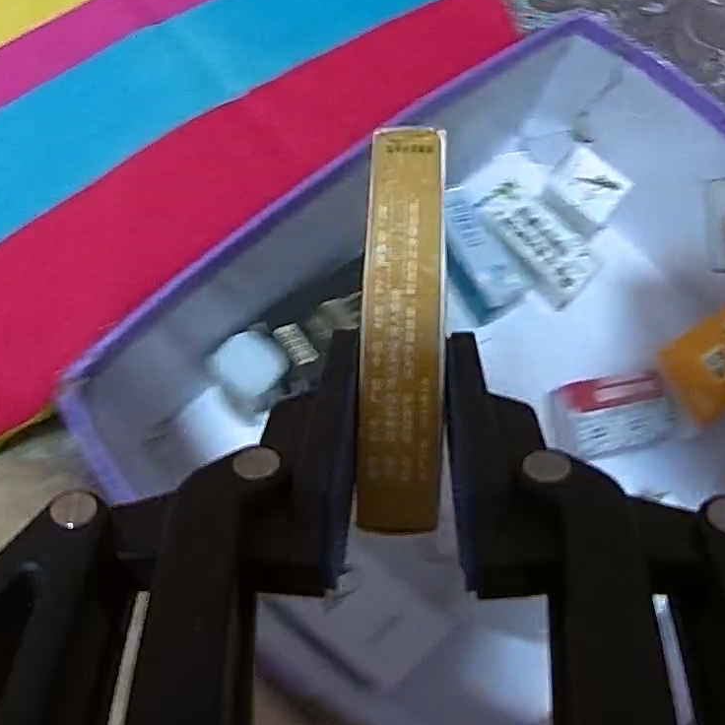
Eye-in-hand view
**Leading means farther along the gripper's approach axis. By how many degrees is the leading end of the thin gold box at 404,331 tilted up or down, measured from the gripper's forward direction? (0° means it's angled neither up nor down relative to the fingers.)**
up by 51 degrees

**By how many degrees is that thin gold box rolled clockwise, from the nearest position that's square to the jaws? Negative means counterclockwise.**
2

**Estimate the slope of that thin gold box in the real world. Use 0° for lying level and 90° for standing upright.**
10 degrees

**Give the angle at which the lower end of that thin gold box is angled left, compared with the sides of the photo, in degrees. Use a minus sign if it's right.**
2

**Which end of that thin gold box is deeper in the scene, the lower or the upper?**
upper

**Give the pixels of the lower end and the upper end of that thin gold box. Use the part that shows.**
397,535 and 410,126

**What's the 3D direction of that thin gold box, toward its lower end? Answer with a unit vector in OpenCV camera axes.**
[-0.05, 0.99, -0.13]

